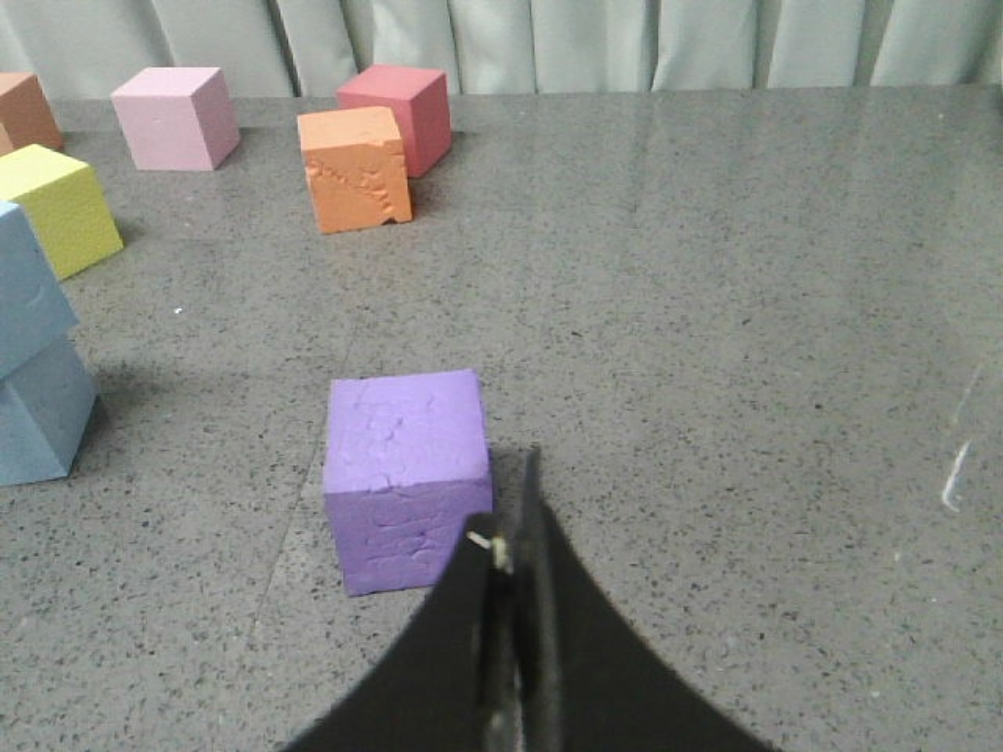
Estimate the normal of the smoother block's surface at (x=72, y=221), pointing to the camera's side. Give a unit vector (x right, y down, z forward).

[0.82, 0.34, -0.46]

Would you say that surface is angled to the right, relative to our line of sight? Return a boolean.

True

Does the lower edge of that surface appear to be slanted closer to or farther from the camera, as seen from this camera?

Farther

